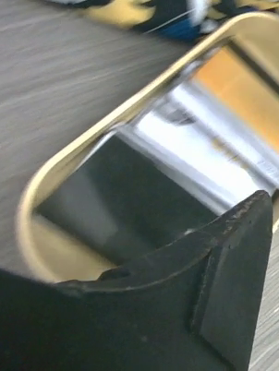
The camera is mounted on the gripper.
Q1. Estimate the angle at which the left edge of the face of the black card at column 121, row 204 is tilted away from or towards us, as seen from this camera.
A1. Towards by 2 degrees.

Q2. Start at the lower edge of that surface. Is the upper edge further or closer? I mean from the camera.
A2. Closer.

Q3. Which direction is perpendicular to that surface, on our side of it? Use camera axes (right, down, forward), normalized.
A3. x=0.07, y=0.10, z=-0.99

